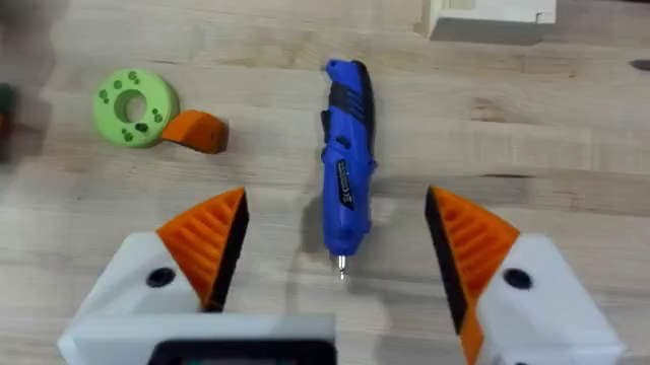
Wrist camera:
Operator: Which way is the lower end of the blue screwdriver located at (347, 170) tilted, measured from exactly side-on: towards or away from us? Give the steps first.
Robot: Ends: lower (341, 279); upper (353, 59)
Axis, upper to lower (right, down, forward): x=-0.06, y=0.99, z=-0.11
Result: Towards us
